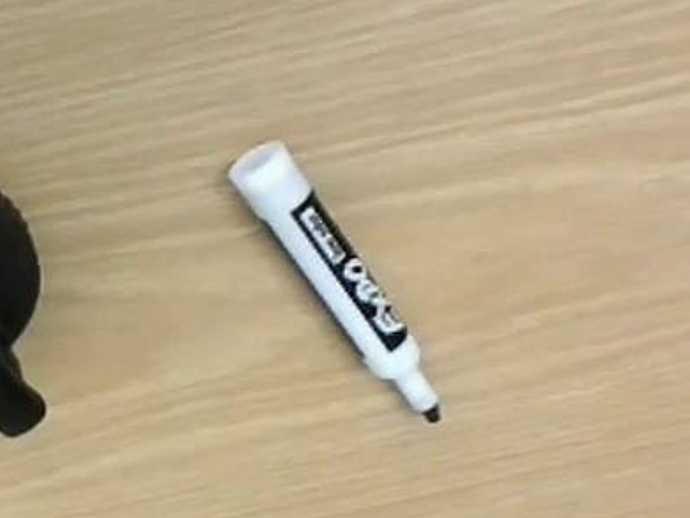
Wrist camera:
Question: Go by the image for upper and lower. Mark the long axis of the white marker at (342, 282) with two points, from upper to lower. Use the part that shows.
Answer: (251, 149) and (436, 420)

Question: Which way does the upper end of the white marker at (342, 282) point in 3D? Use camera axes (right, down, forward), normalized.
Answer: (-0.47, -0.75, -0.47)

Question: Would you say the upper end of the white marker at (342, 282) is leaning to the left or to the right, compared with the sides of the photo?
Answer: To the left

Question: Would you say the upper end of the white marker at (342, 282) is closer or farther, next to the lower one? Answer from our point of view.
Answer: Closer

